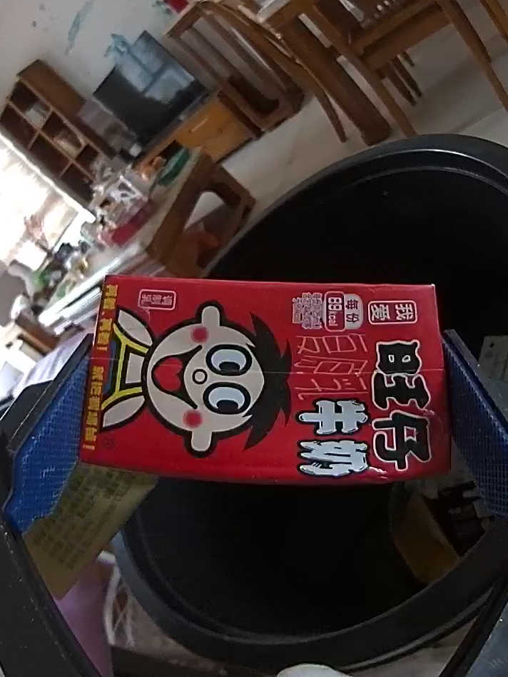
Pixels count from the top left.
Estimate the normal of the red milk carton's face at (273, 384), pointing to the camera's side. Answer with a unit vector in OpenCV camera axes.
(-0.06, -0.26, -0.96)
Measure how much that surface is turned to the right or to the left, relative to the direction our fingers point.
3 degrees left
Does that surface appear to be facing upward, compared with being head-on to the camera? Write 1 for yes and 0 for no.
1
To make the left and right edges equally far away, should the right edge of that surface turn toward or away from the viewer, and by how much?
turn it 1 degree away from the viewer
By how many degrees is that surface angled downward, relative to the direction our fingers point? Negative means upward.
-44
